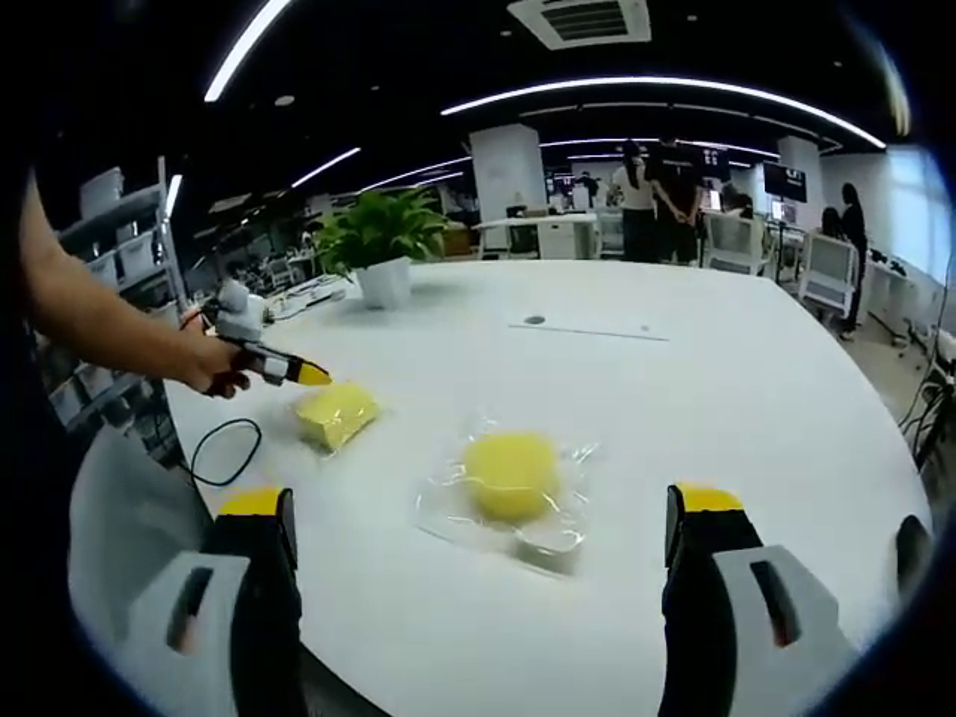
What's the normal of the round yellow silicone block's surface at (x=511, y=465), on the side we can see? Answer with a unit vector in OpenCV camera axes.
[-0.19, -0.84, -0.51]
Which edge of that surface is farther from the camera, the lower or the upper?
Upper.
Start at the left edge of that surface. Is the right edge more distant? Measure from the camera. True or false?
False.
